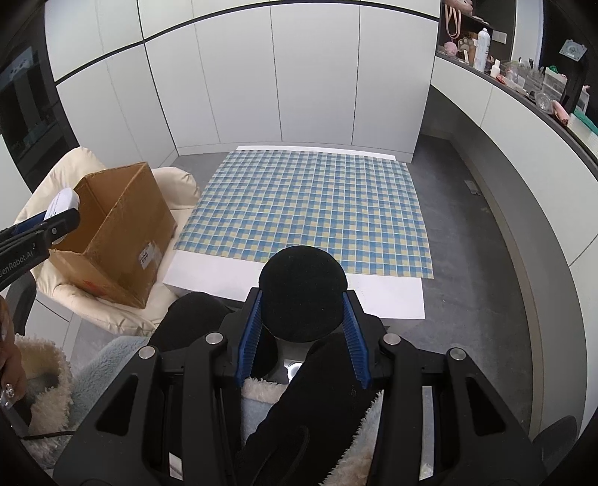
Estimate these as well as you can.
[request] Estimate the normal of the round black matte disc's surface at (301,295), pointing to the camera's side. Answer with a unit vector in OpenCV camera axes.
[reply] x=-0.03, y=-0.38, z=-0.93
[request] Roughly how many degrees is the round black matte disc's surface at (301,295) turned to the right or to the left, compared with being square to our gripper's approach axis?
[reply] To the left by 2°
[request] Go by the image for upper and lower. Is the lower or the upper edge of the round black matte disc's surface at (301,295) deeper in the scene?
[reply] The upper edge
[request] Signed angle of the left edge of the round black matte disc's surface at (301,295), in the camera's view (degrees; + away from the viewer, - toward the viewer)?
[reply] 1
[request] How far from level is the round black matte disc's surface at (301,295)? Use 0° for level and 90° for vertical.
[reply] 14°
